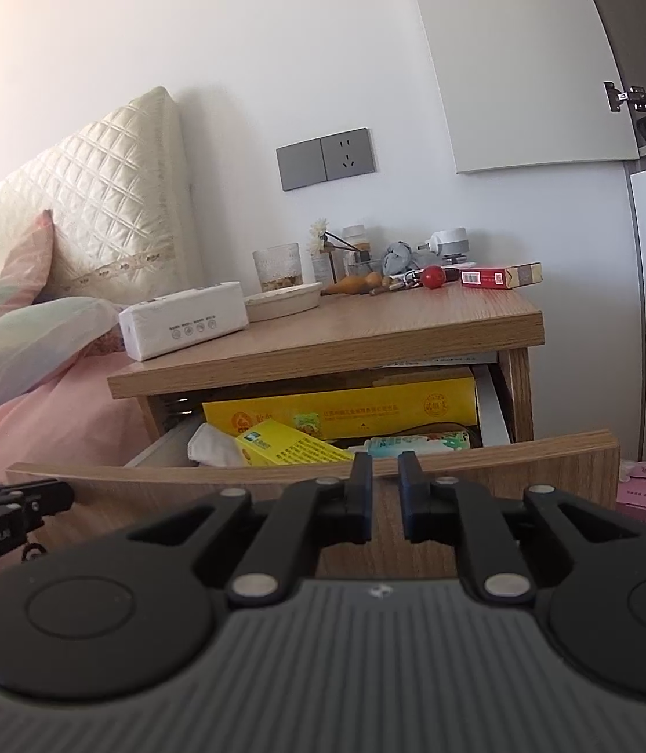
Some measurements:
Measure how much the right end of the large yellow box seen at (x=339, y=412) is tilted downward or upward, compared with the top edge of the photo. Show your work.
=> Ends: right (x=476, y=404); left (x=203, y=416)
Result: up by 3 degrees
